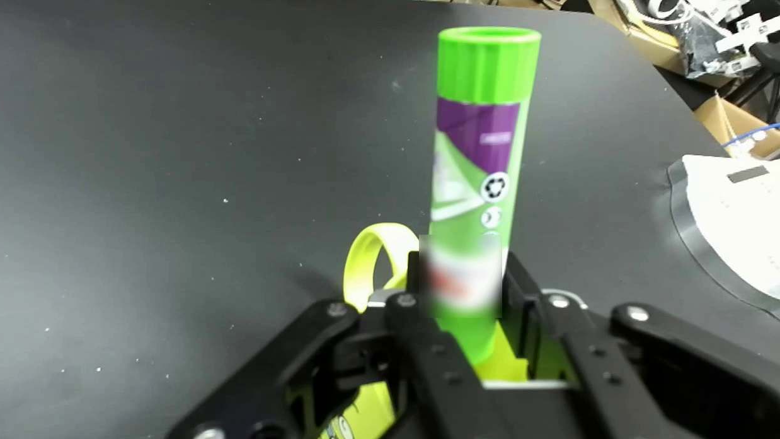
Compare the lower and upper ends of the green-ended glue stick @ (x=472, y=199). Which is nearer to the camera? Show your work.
Ends: upper (x=489, y=27); lower (x=457, y=361)
Axis, lower to upper (right, down, forward): (0.01, -0.91, -0.41)
Result: upper
